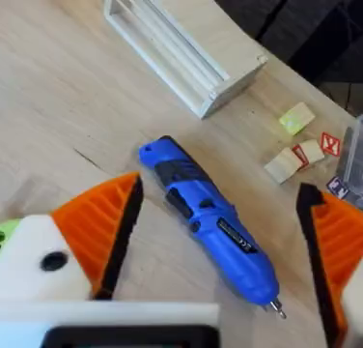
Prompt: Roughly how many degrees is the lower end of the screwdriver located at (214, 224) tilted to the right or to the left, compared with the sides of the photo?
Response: to the right by 37 degrees

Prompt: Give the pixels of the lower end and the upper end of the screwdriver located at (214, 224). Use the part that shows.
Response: (283, 317) and (151, 139)

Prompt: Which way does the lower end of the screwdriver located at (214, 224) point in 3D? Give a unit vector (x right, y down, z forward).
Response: [0.58, 0.79, -0.20]

